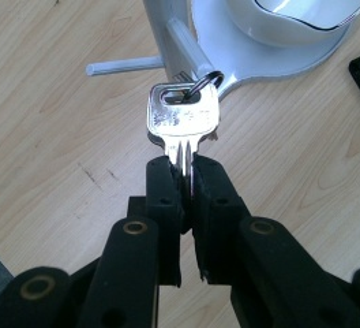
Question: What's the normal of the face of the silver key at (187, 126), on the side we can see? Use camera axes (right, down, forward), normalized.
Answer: x=0.07, y=-0.05, z=-1.00

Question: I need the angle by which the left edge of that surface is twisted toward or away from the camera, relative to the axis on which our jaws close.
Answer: Away by 2 deg.

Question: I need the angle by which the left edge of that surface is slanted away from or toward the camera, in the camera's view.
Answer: Toward by 5 deg.

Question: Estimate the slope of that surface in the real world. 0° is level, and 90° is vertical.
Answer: 7 deg.

